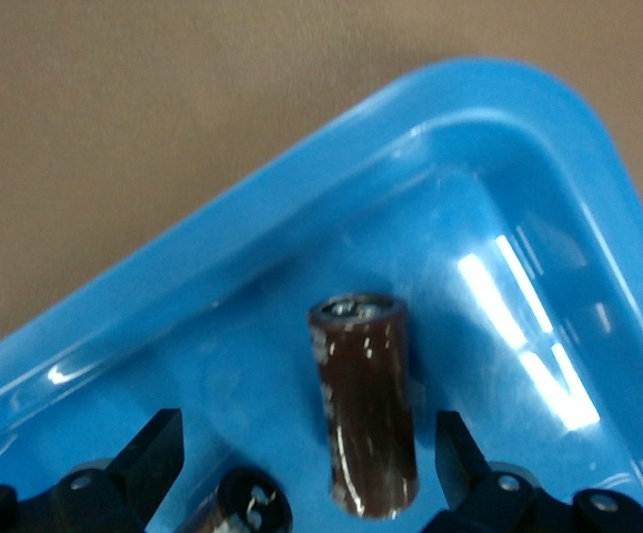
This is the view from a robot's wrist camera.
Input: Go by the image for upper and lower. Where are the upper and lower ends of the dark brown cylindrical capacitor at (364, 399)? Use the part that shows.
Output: (354, 294) and (375, 518)
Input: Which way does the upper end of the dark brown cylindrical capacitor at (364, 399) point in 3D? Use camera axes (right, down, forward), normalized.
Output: (-0.10, -0.98, -0.18)
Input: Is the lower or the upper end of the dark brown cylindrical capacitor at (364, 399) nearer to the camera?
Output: the upper end
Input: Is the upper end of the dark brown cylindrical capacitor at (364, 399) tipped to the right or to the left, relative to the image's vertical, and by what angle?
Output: to the left by 5°
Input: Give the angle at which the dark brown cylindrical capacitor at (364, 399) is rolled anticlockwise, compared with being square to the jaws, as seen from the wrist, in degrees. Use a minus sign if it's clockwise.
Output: 4
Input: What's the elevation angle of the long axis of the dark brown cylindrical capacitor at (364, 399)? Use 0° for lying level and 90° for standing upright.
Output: 1°
